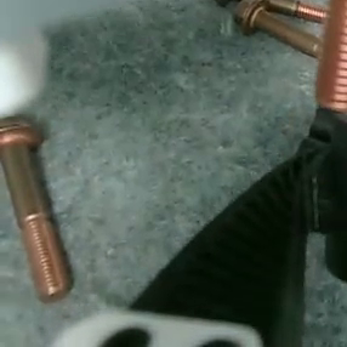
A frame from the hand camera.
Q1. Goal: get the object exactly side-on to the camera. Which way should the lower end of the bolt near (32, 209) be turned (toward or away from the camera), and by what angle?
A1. turn it 33 degrees away from the camera

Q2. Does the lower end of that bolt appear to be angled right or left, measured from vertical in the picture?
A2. right

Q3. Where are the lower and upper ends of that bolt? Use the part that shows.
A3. (56, 300) and (9, 119)

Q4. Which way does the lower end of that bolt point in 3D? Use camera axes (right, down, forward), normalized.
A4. x=0.34, y=0.79, z=-0.51

